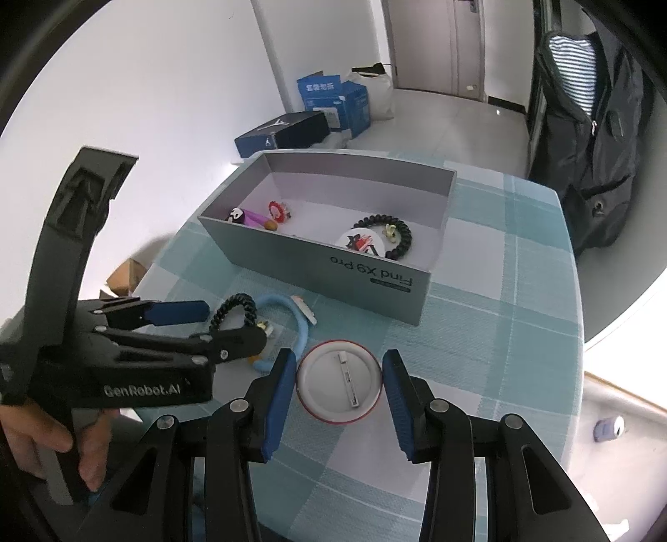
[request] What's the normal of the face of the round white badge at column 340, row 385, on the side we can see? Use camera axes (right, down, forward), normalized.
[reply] x=0.01, y=-0.50, z=-0.87
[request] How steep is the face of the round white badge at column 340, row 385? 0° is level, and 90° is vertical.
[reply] 13 degrees
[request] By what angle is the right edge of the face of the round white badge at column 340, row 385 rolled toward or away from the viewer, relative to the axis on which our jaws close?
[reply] away from the viewer by 2 degrees
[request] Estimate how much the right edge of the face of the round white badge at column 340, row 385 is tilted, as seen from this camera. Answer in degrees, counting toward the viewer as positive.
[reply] -2
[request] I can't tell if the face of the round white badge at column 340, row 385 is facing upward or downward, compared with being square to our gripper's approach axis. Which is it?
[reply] upward
